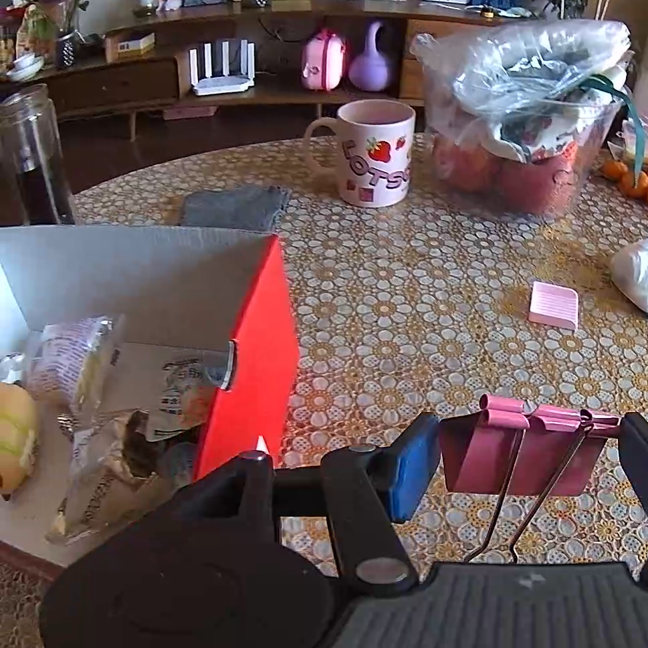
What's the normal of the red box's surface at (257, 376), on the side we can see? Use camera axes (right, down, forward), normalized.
[0.98, 0.05, -0.18]
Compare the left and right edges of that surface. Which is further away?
The right edge.
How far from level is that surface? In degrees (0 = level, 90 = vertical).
89 deg.
